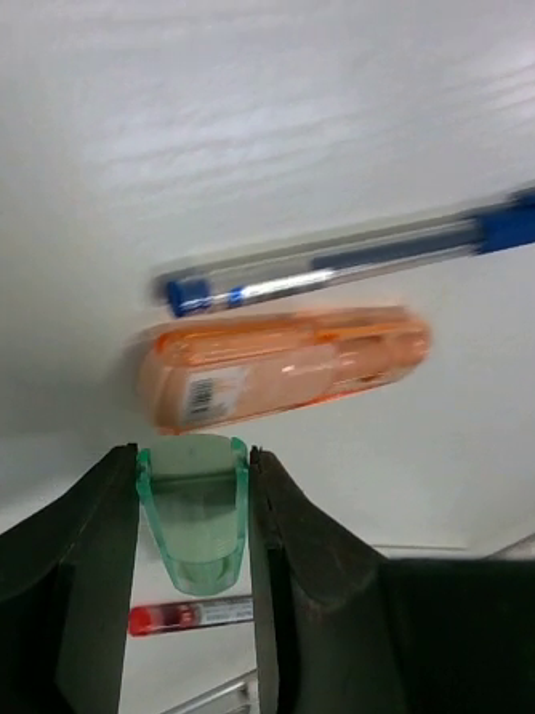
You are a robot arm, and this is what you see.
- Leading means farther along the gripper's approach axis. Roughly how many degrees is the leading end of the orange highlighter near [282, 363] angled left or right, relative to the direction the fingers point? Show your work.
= Ends: right [430, 335]; left [139, 390]
Axis, left to right (right, down, forward): x=0.83, y=-0.15, z=0.53
Fingers: x=-0.06, y=-0.74, z=0.67
Result: 65° right
